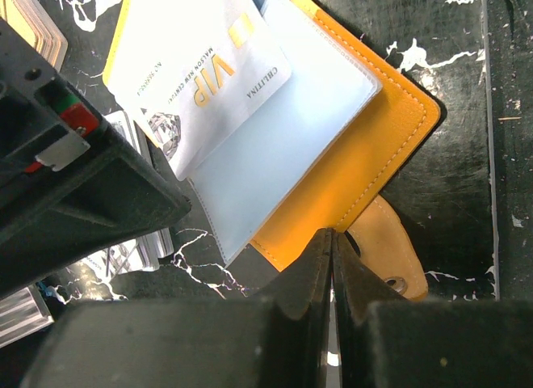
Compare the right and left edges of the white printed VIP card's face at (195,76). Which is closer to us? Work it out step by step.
Normal (right, down, forward): (-0.64, 0.12, -0.76)
Result: right

